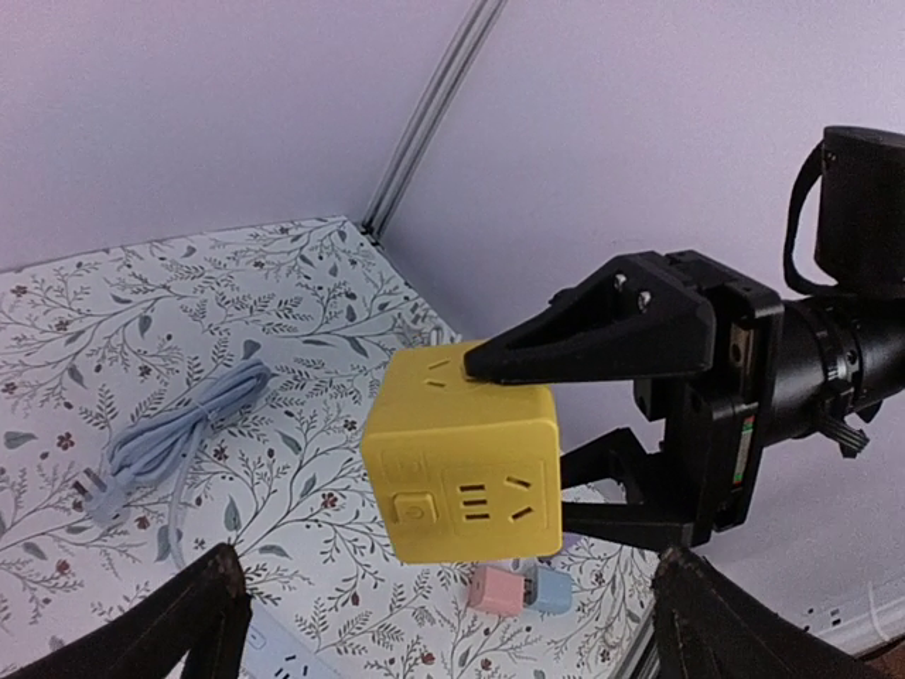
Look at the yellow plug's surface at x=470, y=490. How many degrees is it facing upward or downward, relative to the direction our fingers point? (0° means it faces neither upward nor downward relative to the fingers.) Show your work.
Normal (right, down, forward): (-0.05, 0.35, -0.94)
Fingers: (0.00, -0.43, 0.90)
Result: Upward by 5°

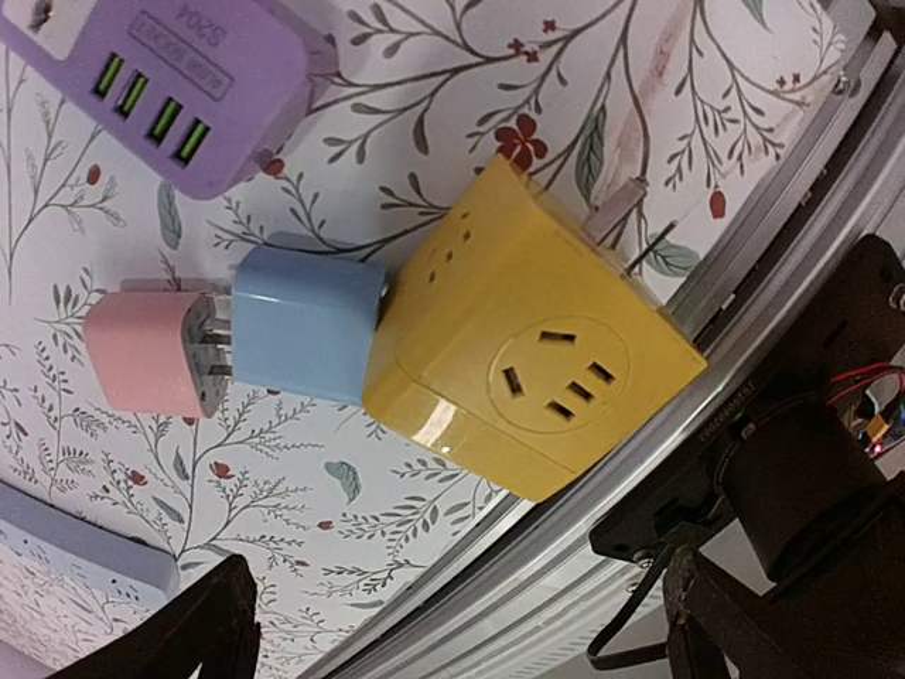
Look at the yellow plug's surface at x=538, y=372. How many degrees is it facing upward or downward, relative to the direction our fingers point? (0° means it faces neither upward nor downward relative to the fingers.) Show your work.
Normal (right, down, forward): (0.02, 0.53, -0.85)
Fingers: (0.00, -0.42, 0.91)
Result: Downward by 7°

